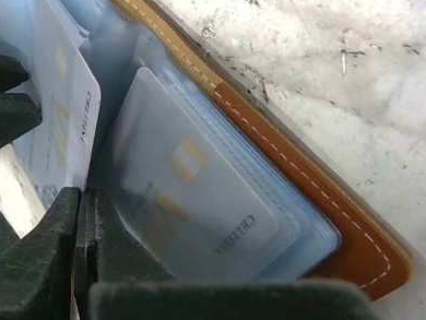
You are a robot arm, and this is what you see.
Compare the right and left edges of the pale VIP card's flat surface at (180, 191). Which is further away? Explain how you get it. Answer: Normal (right, down, forward): (-0.61, 0.30, -0.73)
Result: The left edge
